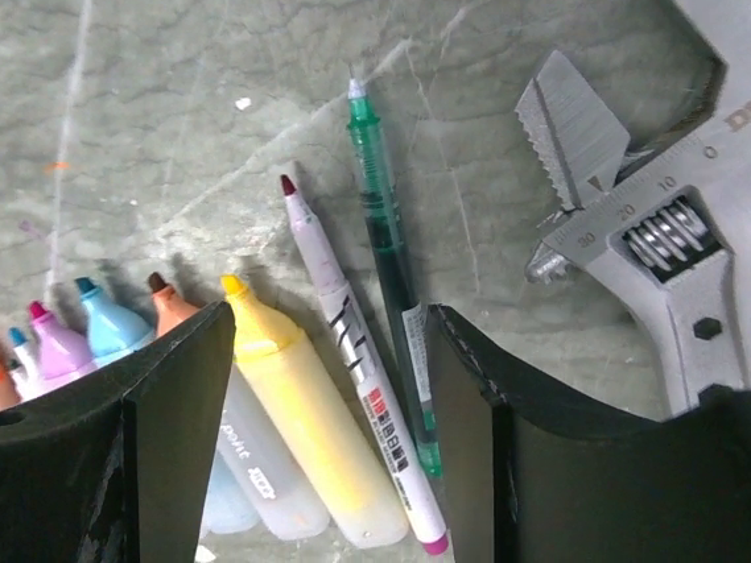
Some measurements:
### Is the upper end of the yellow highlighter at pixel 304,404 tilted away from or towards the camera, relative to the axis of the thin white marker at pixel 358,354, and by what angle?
4° away from the camera.

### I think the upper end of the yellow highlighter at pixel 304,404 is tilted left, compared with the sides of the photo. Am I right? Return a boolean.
True

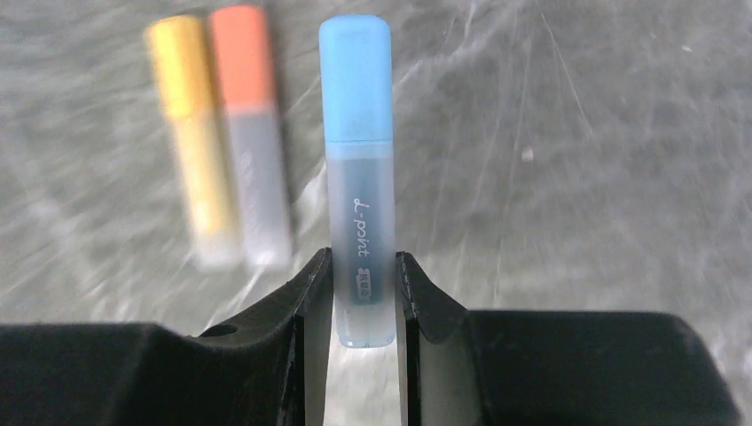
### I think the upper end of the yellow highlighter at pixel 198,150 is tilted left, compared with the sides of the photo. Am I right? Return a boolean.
True

